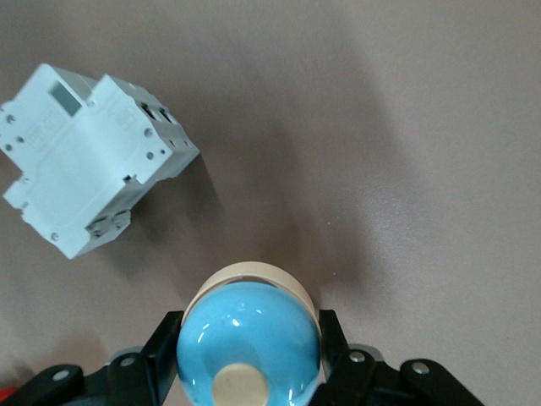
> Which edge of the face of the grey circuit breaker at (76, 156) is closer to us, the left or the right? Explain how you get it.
Normal (right, down, forward): x=-0.12, y=0.15, z=-0.98
Result: right
